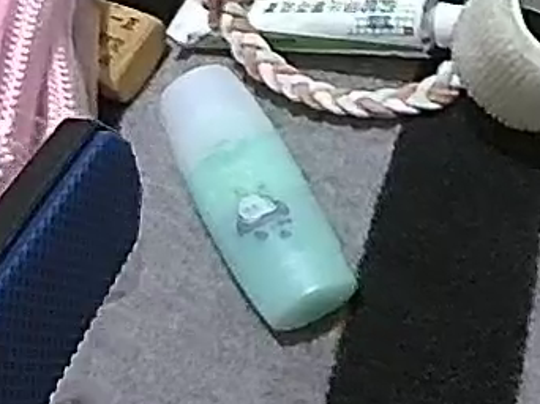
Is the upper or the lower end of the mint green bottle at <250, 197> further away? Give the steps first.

Ends: lower <321, 319>; upper <185, 72>
Axis, upper to lower (right, down, forward): [0.40, 0.72, -0.57]
Result: the upper end

